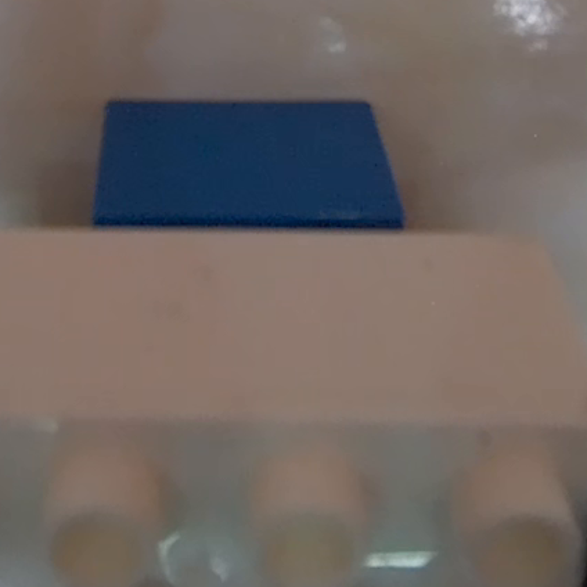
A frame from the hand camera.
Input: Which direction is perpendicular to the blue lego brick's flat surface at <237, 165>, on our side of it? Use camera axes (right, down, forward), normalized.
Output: (0.08, -0.71, -0.70)
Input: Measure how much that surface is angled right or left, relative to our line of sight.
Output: 4 degrees right.
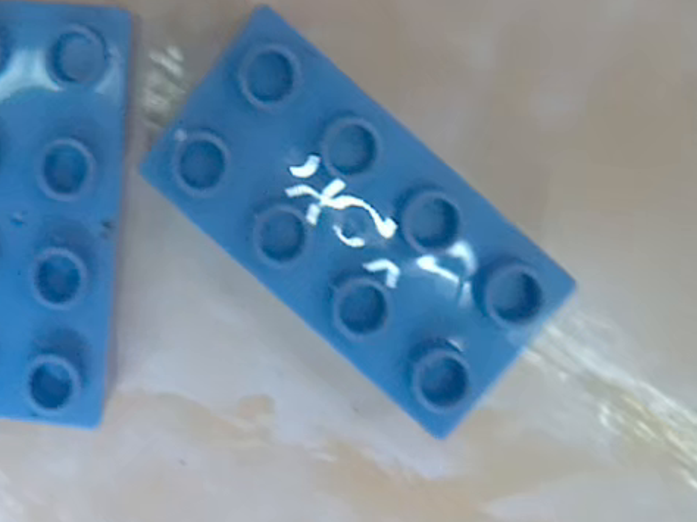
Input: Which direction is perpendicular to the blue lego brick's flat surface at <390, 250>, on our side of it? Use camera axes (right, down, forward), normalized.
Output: (0.10, 0.13, -0.99)
